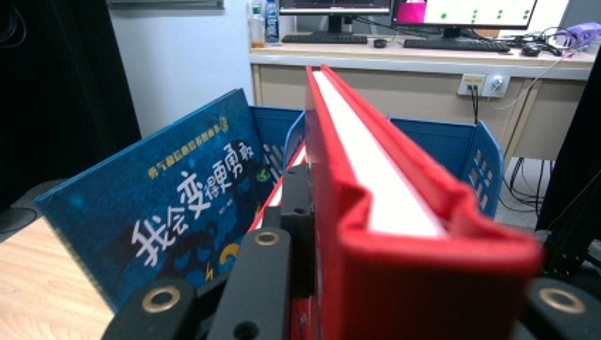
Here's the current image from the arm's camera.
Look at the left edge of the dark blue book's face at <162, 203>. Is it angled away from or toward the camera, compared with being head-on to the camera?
toward

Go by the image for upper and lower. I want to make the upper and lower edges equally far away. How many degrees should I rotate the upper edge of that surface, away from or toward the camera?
0 degrees

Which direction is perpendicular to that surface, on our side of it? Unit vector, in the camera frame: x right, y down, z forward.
(0.91, -0.06, -0.40)

